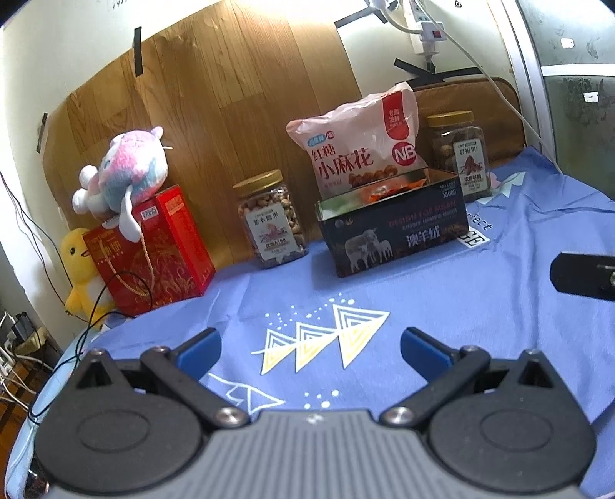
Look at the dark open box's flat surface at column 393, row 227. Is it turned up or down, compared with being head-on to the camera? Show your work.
Normal (right, down, forward): (0.01, 0.35, -0.94)
Result: down
